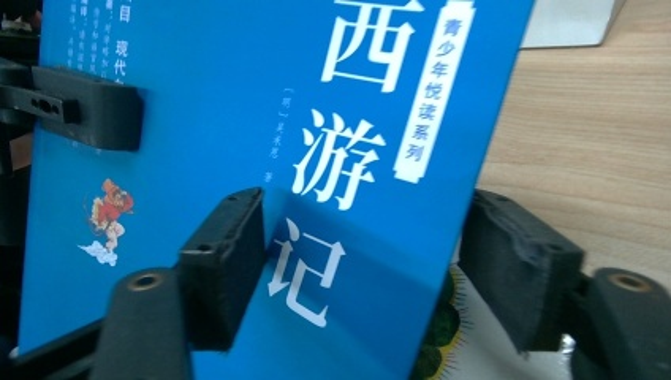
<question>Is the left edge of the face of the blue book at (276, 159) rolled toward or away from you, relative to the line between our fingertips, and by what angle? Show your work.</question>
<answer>Normal (right, down, forward): x=-0.43, y=0.08, z=-0.90
Line between the fingertips: x=1.00, y=0.01, z=0.01
Result: 26 degrees away.</answer>
